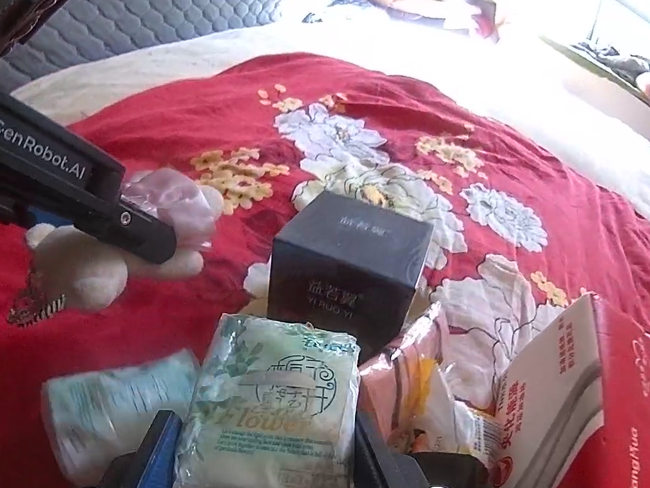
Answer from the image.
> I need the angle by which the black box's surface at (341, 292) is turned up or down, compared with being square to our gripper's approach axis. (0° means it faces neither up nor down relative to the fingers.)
Down by 23°
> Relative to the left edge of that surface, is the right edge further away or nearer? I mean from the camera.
Nearer
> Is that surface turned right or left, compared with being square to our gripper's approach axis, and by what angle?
Left by 29°
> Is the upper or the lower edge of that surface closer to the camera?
The upper edge
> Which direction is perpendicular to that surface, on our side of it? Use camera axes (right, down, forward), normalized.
(-0.35, 0.40, -0.85)
